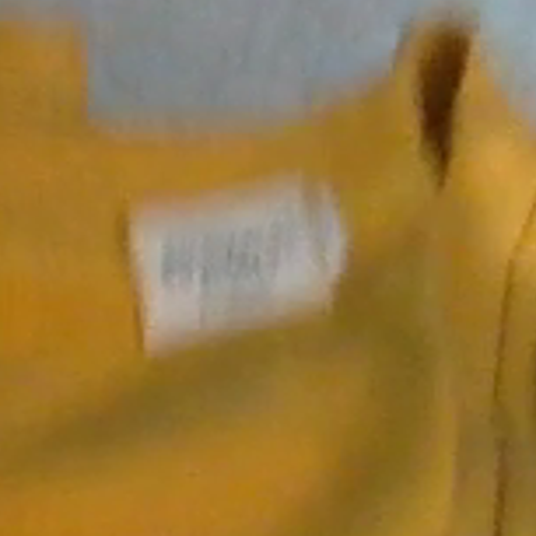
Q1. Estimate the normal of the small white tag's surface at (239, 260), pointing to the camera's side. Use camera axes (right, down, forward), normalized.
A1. [0.76, -0.30, -0.57]

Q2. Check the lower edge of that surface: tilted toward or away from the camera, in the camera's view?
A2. toward the camera

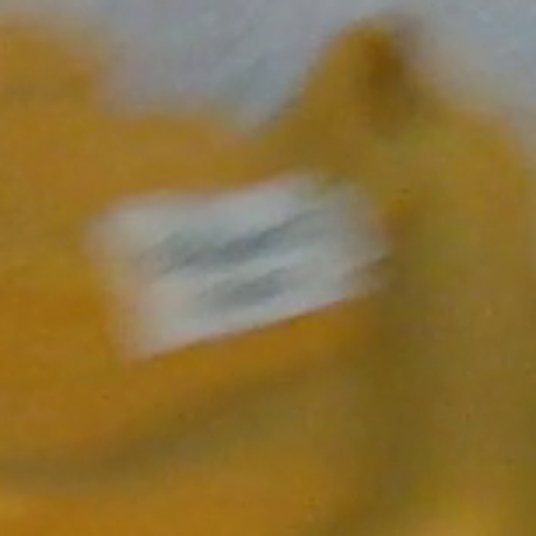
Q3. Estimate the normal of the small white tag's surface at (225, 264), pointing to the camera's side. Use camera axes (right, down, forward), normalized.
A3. [0.63, -0.49, -0.61]

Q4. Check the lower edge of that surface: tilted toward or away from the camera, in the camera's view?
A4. toward the camera

